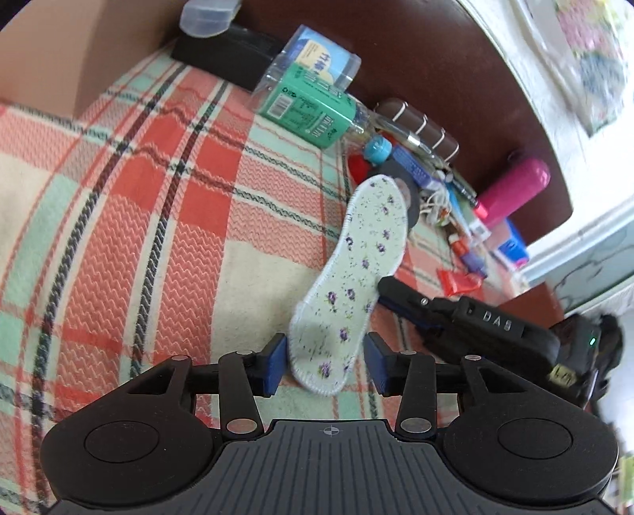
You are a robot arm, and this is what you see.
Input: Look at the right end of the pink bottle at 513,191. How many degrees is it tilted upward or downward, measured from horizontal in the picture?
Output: up by 40 degrees
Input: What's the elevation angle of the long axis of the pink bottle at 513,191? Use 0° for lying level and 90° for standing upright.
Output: 82 degrees
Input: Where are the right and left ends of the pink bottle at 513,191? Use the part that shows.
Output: 545,163 and 480,218
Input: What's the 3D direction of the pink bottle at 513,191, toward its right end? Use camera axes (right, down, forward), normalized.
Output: (0.50, -0.53, -0.68)
